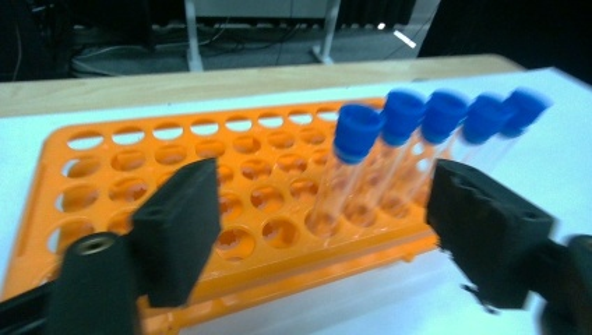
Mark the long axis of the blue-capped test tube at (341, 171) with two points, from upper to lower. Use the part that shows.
(366, 106) and (316, 235)

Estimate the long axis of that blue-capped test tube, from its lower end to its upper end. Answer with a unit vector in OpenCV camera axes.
x=0.13, y=-0.63, z=-0.76

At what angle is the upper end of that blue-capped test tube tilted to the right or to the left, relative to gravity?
Right by 1°.

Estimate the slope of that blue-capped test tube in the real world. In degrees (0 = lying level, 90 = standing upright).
84°.

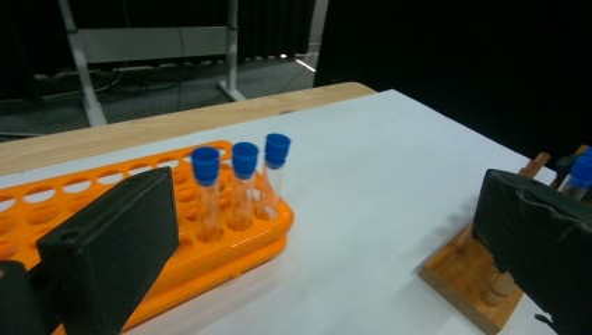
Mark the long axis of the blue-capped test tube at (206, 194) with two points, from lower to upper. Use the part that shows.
(208, 242) and (204, 147)

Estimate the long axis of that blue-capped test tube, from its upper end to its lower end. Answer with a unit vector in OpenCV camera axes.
x=-0.16, y=0.76, z=0.63

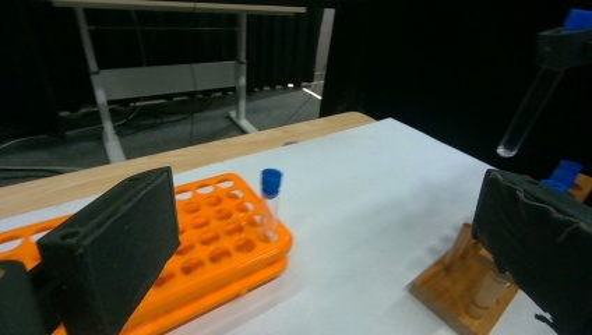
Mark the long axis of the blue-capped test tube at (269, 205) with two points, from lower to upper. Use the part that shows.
(267, 242) and (271, 169)

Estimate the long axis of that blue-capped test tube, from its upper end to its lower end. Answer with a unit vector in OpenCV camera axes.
x=-0.09, y=0.82, z=0.57

